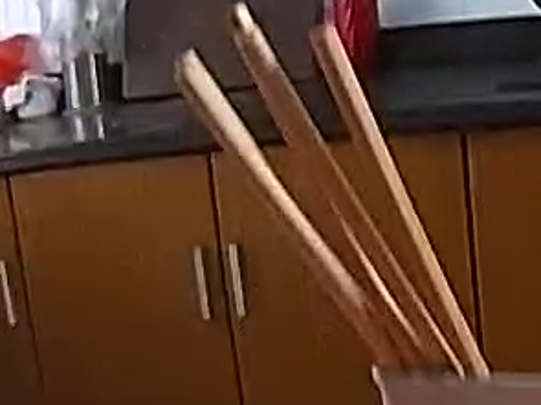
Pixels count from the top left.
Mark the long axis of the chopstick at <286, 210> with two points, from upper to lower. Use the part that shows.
<181, 55> and <396, 363>
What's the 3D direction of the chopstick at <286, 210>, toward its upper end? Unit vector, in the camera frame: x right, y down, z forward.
x=-0.57, y=-0.79, z=-0.21
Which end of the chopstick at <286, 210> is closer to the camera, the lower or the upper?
upper
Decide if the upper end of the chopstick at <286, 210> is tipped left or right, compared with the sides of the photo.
left
